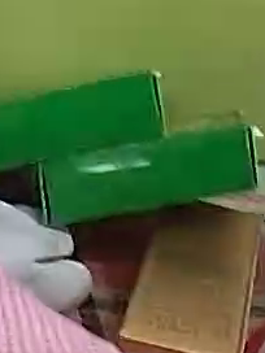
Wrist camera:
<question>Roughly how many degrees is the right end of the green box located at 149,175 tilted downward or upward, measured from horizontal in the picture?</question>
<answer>13 degrees up</answer>
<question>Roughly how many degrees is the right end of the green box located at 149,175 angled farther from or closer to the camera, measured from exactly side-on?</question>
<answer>0 degrees</answer>
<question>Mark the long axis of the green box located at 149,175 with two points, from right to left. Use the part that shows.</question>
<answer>259,152 and 40,201</answer>
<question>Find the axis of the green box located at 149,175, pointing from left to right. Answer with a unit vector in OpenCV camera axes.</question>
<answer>[0.97, -0.23, -0.01]</answer>
